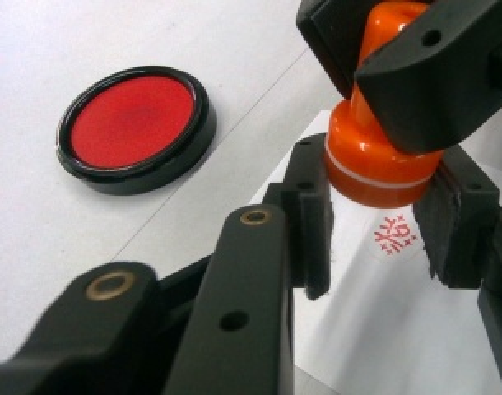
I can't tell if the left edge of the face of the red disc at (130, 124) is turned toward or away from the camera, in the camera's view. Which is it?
away from the camera

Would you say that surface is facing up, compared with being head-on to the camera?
yes

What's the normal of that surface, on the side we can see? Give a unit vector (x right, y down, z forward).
(-0.27, -0.50, -0.83)

